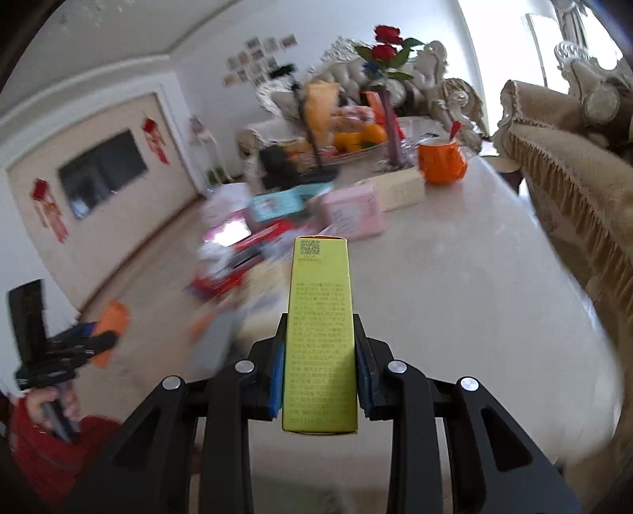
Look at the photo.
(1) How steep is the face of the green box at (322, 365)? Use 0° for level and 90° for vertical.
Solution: 23°
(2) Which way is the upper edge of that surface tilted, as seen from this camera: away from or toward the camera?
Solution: Away
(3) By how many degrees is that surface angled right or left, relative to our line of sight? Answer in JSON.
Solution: {"direction": "none", "degrees": 0}
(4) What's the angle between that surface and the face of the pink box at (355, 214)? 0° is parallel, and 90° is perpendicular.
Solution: 69°
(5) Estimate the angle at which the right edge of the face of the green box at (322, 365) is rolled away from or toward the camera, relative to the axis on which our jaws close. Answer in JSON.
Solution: {"direction": "none", "degrees": 0}
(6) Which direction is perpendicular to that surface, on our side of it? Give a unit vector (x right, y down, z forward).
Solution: (-0.02, -0.61, -0.79)
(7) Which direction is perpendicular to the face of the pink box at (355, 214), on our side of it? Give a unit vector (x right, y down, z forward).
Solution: (-0.12, 0.52, -0.85)
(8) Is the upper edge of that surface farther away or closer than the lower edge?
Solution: Closer
